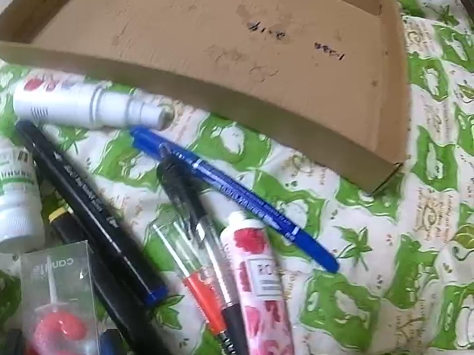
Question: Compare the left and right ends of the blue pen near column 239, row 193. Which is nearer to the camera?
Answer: the right end

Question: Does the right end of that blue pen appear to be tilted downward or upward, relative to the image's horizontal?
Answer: downward

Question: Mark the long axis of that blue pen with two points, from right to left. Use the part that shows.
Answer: column 338, row 271 and column 130, row 129

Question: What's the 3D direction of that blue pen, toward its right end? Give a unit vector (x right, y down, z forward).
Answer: x=0.84, y=0.51, z=-0.19

